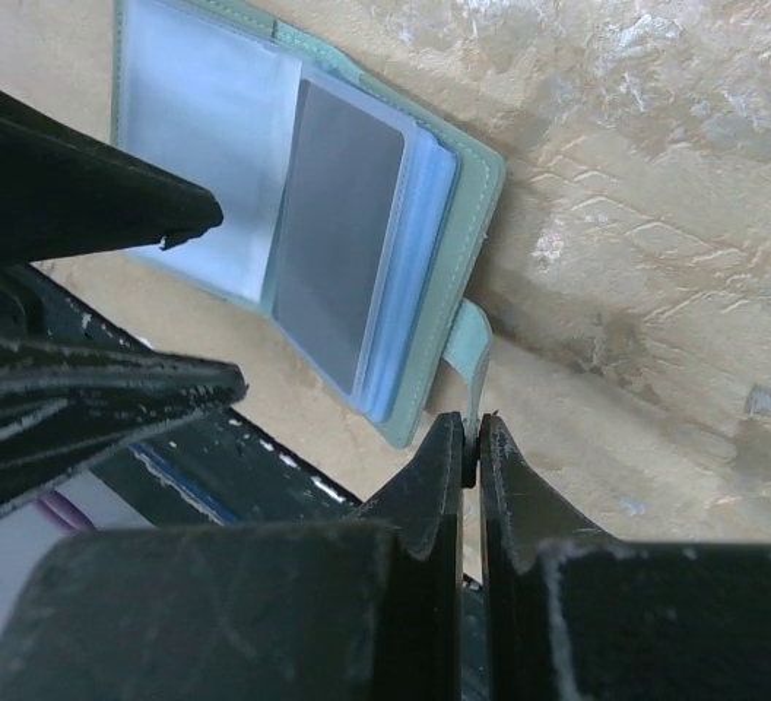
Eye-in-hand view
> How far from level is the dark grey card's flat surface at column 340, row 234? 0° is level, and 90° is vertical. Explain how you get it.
Normal (right, down, forward): x=-0.76, y=0.20, z=-0.62
Up: x=-0.59, y=0.32, z=-0.74
Result: 13°.
